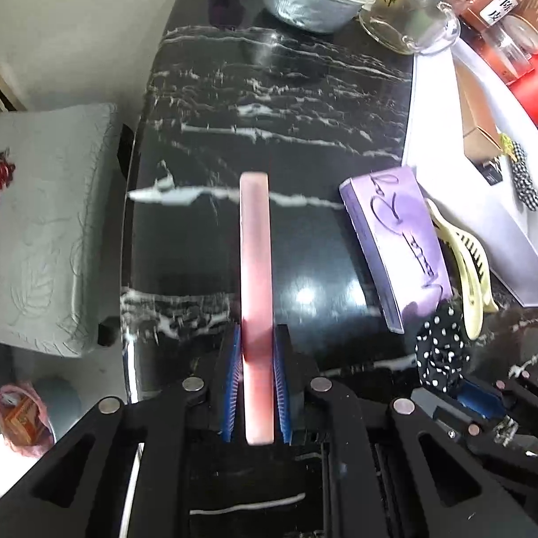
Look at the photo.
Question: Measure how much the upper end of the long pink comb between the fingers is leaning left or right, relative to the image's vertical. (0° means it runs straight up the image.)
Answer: left by 2 degrees

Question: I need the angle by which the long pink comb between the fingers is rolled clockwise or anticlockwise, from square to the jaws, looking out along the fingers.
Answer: anticlockwise by 3 degrees

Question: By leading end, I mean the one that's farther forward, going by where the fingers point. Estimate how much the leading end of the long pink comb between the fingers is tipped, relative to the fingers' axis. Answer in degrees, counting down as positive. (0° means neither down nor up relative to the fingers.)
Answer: -65

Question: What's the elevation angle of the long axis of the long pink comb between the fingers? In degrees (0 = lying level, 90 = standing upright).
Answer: 3 degrees

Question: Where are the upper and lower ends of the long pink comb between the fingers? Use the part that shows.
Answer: (251, 172) and (262, 444)

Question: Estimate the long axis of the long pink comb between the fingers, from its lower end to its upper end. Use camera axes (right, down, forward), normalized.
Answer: [-0.05, -0.99, 0.14]

